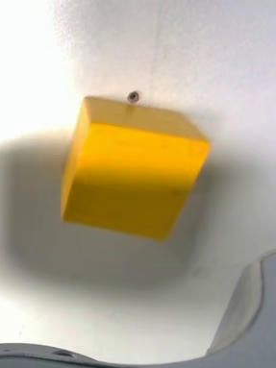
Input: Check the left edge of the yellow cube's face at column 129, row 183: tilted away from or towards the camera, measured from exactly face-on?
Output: Towards
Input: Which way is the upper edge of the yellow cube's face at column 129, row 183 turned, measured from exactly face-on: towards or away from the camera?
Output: Towards
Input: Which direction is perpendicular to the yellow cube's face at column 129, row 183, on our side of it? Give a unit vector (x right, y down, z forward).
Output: [0.19, 0.40, -0.90]
